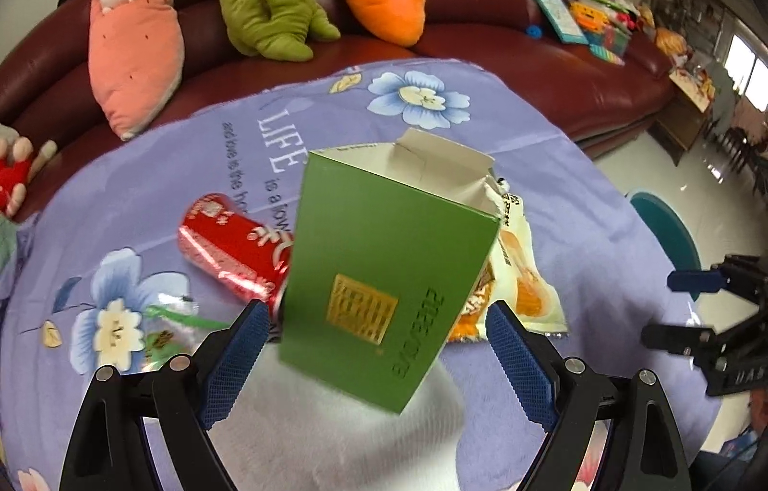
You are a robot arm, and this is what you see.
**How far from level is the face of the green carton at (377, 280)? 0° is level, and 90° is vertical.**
54°

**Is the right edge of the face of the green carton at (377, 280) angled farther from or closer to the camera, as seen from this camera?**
closer

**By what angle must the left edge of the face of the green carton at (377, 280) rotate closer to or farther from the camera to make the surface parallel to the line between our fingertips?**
turn it 19° closer to the camera

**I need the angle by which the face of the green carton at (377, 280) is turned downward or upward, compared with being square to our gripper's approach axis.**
2° down

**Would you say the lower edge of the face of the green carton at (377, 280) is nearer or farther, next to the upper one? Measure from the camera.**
farther

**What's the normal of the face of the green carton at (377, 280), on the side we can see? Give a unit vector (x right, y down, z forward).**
[-0.28, 0.34, -0.90]

